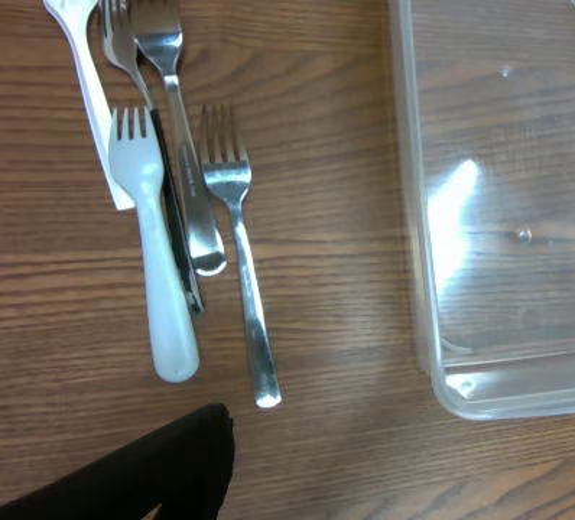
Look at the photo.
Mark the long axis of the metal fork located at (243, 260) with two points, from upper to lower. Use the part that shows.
(217, 107) and (270, 406)

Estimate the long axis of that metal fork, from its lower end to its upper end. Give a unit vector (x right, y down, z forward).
x=-0.17, y=-0.98, z=0.11

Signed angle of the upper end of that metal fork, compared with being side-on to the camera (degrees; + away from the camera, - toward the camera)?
8

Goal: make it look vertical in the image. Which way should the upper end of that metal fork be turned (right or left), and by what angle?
Turn it 10° right

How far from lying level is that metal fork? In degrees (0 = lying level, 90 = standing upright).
2°

